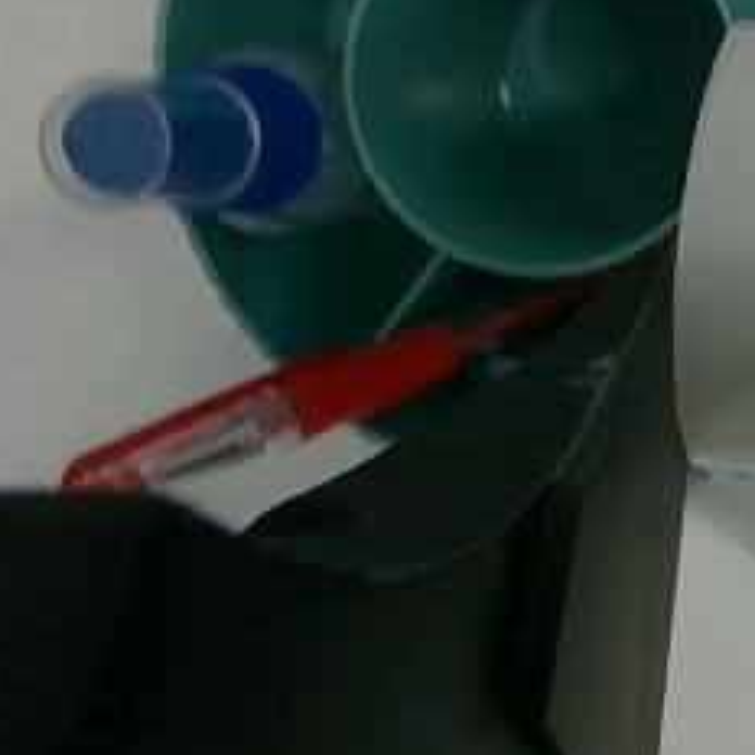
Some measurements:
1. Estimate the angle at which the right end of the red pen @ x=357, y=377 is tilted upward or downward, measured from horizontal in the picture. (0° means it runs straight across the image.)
21° upward
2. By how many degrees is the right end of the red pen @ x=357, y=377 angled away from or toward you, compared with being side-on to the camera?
22° away from me
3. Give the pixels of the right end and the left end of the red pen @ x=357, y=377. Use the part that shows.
x=611, y=279 and x=62, y=492
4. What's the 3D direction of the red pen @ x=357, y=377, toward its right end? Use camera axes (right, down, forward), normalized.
x=0.87, y=-0.33, z=0.37
